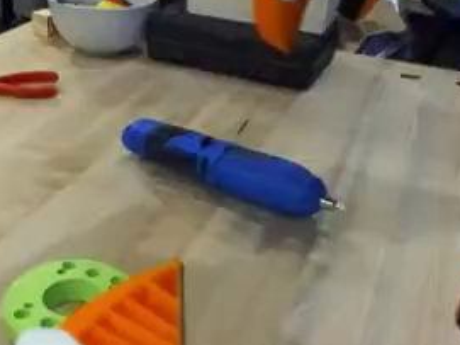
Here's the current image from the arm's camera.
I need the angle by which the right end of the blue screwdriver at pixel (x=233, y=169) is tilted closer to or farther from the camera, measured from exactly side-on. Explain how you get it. Ends: right (x=342, y=210); left (x=124, y=128)
Axis, left to right (right, down, forward): x=0.83, y=0.32, z=-0.46
Result: closer by 28°
